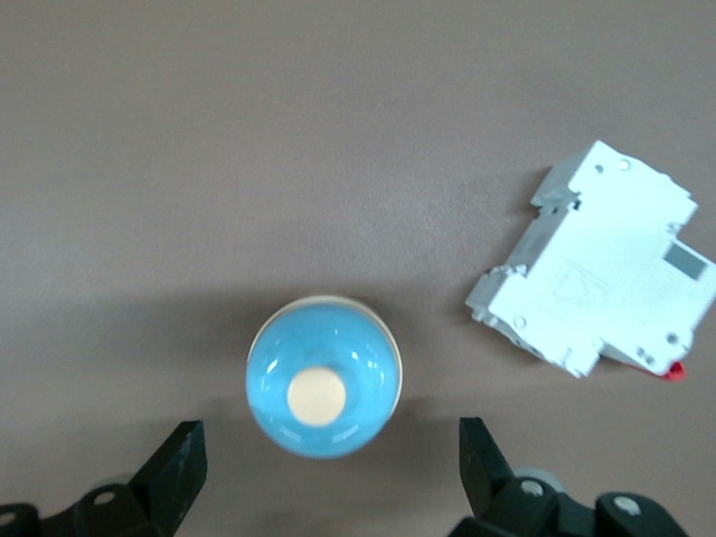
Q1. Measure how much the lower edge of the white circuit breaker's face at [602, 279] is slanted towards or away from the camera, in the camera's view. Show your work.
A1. Normal (right, down, forward): (-0.01, -0.01, -1.00)
Result: Away by 1 deg.

